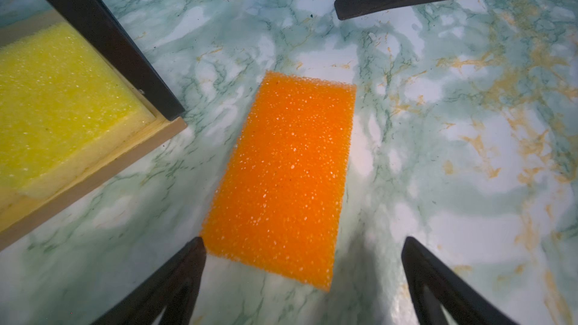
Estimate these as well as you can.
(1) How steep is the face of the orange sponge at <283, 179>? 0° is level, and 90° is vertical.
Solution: 0 degrees
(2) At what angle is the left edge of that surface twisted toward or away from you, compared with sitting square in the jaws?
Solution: 0 degrees
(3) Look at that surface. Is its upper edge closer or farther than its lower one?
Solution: farther
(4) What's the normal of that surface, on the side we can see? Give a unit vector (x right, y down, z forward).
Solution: x=-0.04, y=-0.37, z=-0.93
